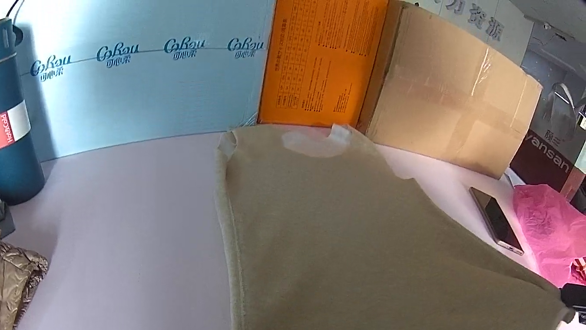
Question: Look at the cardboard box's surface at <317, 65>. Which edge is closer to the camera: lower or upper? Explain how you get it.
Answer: Normal (right, down, forward): (0.35, 0.49, -0.80)
Result: The upper edge

